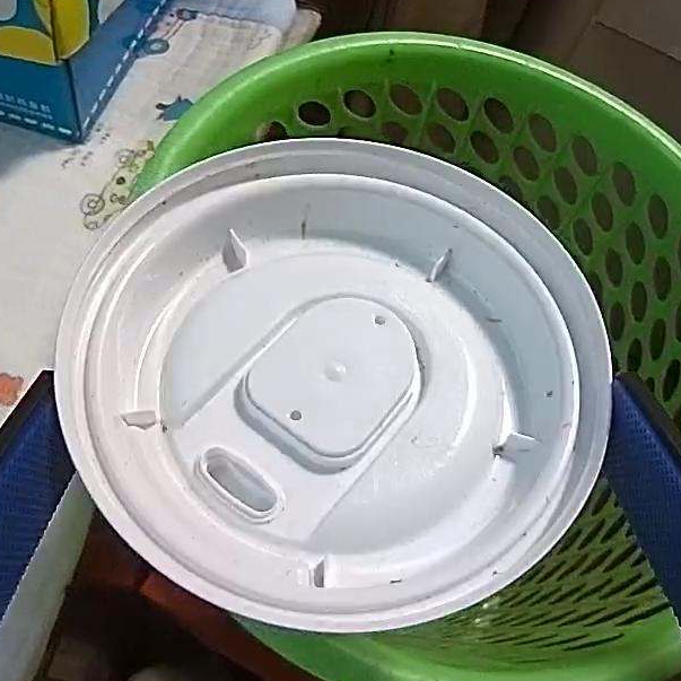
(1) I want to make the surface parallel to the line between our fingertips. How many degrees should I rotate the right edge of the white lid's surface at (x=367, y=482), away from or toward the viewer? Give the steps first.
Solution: Normal (right, down, forward): x=0.08, y=-0.41, z=-0.91
Line between the fingertips: x=1.00, y=0.00, z=0.01
Result: turn it toward the viewer by 4 degrees
